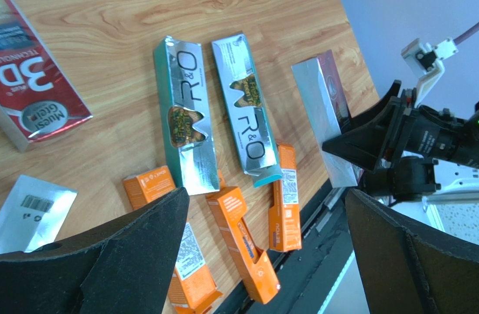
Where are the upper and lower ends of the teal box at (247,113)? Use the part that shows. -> (225,37) and (266,184)
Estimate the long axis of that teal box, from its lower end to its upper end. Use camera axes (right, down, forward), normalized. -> x=-0.27, y=-0.96, z=0.00
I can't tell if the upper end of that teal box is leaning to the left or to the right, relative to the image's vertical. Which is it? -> left
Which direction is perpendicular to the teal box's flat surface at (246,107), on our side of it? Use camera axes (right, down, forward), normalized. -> x=-0.05, y=0.01, z=-1.00
